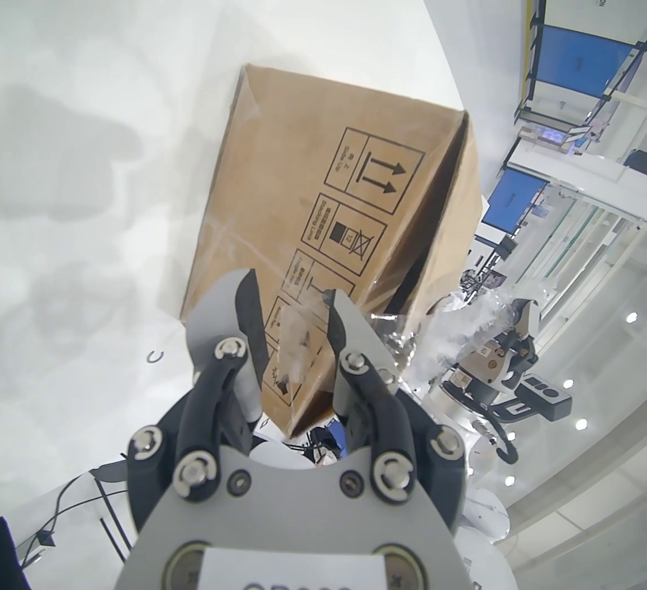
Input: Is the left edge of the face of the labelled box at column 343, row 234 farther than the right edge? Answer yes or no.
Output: yes
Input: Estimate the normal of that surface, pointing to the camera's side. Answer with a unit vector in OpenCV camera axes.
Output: x=-0.49, y=0.14, z=-0.86
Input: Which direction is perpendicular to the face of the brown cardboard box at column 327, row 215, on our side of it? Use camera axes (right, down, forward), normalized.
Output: x=-0.49, y=0.13, z=-0.86
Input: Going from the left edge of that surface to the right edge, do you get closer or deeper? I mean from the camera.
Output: closer
